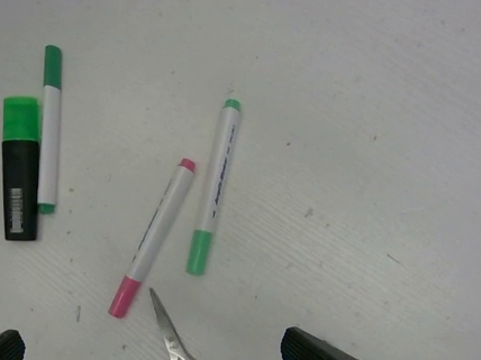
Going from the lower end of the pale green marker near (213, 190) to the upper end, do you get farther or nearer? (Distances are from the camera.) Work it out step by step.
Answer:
Ends: upper (234, 99); lower (194, 274)
Axis, lower to upper (right, down, forward): x=0.20, y=-0.96, z=0.21
Result: farther
